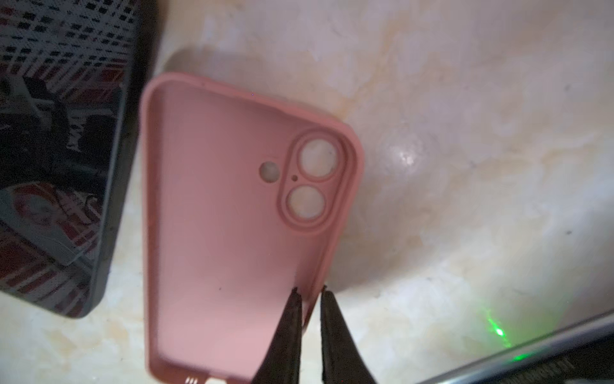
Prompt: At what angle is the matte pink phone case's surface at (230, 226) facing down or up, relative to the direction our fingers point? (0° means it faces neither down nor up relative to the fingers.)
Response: 6 degrees up

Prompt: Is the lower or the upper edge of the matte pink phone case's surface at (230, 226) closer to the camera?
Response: the upper edge

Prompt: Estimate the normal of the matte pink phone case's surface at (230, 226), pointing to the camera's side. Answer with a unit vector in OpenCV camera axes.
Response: [-0.05, 0.38, -0.93]

